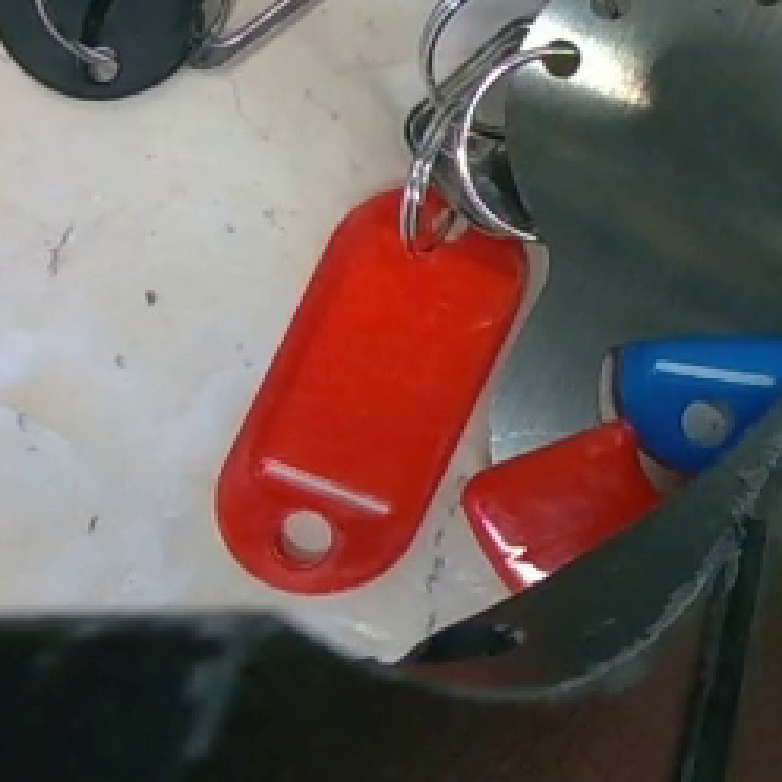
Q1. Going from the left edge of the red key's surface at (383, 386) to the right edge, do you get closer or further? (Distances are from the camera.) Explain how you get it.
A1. Normal (right, down, forward): (-0.21, 0.13, -0.97)
Result: Closer

